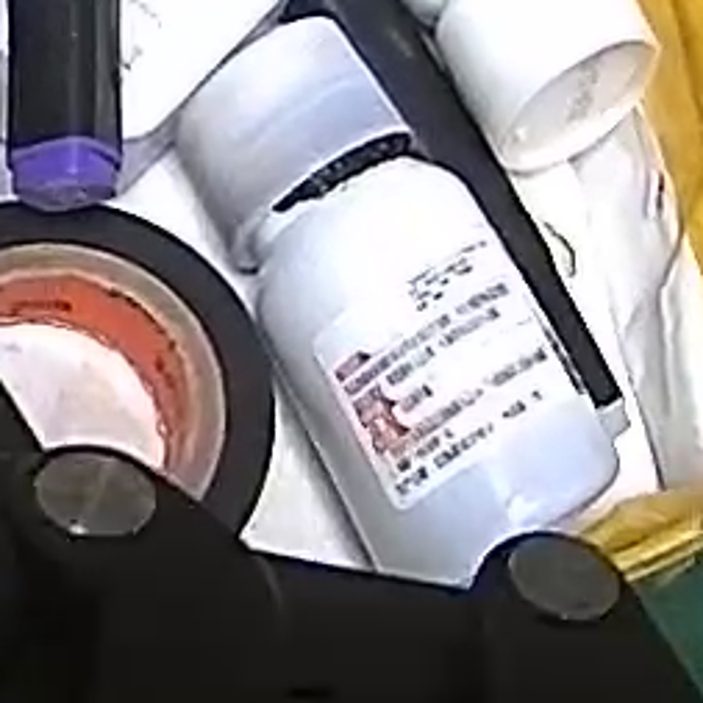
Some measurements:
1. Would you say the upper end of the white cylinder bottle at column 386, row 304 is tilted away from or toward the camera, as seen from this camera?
away
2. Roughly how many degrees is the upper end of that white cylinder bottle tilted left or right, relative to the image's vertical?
left by 27 degrees
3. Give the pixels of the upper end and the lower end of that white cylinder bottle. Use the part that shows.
column 245, row 47 and column 510, row 566
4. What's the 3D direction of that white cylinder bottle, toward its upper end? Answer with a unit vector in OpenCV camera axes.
x=-0.47, y=-0.84, z=0.25
